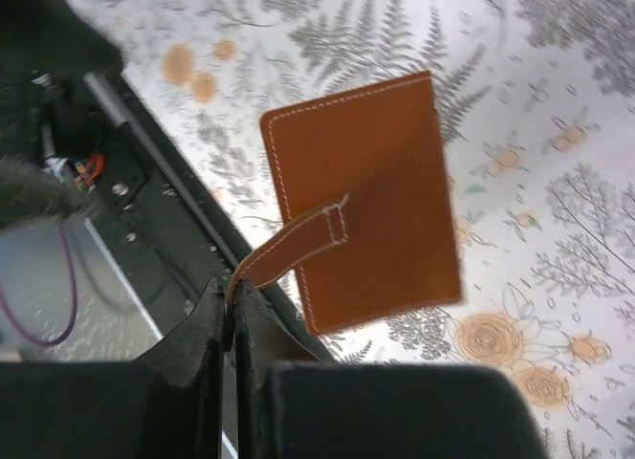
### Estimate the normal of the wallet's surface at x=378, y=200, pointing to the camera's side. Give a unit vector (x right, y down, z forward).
[0.27, 0.21, -0.94]

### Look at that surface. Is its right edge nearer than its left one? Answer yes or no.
no

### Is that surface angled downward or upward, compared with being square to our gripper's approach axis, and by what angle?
upward by 37 degrees

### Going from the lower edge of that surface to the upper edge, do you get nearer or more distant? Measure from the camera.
nearer

